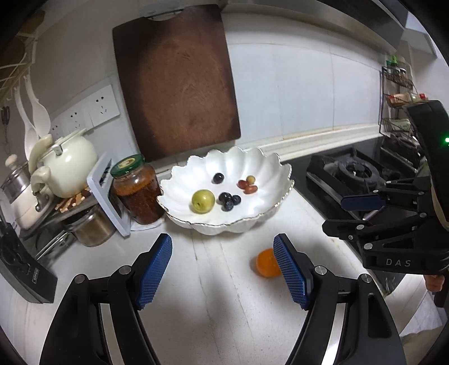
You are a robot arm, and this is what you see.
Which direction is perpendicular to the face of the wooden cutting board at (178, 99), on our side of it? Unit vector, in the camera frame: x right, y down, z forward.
(0.25, 0.48, -0.84)
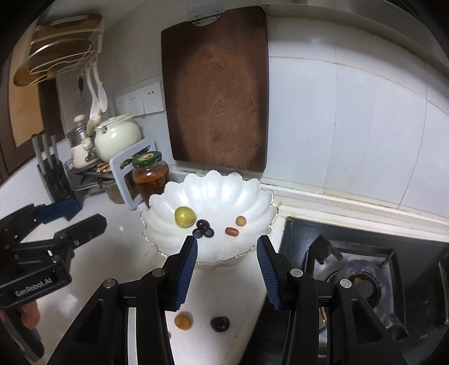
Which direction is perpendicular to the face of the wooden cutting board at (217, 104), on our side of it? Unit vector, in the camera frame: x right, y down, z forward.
(-0.42, 0.48, -0.77)
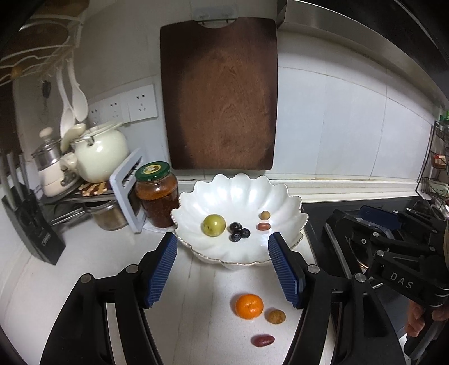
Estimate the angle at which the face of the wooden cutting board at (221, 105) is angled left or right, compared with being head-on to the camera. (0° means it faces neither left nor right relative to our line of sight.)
4° left
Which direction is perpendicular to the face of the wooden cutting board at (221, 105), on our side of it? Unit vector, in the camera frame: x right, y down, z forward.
(-0.06, 0.50, -0.86)
